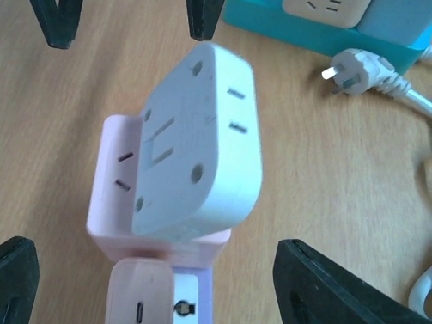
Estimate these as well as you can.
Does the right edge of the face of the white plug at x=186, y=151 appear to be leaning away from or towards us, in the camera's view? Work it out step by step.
Normal (right, down, forward): [-0.77, -0.27, -0.58]
Result: Towards us.
